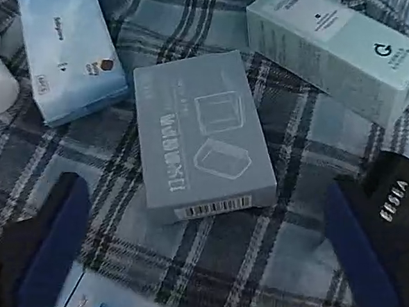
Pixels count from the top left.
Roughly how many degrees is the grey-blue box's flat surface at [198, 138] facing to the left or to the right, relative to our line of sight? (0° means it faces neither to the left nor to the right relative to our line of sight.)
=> 7° left
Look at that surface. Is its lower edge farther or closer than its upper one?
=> closer
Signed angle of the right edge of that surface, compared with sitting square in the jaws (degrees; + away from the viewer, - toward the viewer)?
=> -6
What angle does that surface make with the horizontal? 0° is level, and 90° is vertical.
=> 3°
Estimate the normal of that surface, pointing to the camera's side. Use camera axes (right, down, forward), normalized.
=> [-0.09, -0.41, -0.91]
